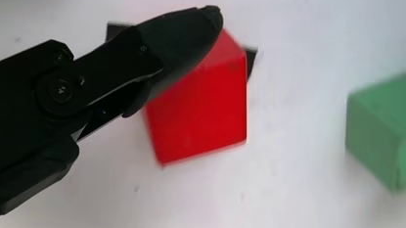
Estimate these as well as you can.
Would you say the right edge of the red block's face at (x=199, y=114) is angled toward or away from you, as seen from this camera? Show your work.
Normal (right, down, forward): x=0.33, y=0.52, z=-0.79
Result: Away from me.

